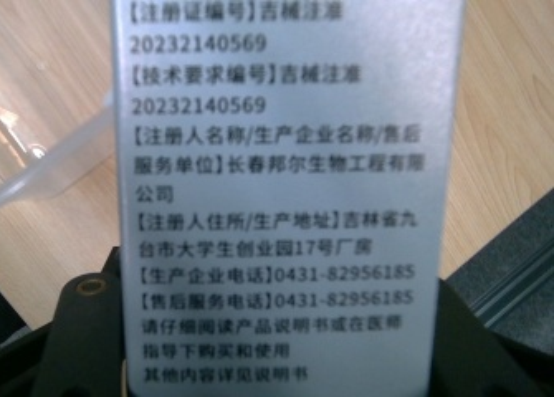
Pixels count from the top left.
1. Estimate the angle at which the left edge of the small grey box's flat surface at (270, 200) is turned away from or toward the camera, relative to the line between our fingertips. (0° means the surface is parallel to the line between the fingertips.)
1 degree away
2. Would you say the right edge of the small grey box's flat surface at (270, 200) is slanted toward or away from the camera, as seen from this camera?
away
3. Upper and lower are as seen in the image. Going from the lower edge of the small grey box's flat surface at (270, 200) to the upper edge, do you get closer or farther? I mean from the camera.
closer
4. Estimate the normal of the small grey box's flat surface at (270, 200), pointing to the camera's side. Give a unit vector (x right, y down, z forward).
[0.18, 0.17, -0.97]
